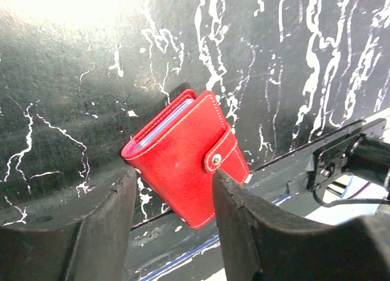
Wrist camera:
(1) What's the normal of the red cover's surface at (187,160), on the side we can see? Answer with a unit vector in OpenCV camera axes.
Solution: [0.56, 0.35, -0.75]
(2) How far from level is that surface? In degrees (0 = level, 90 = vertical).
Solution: 2°
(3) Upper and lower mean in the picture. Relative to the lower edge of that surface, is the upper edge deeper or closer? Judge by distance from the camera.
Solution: closer
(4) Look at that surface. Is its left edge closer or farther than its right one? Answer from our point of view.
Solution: closer
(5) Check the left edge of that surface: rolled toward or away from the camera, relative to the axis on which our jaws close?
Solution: toward
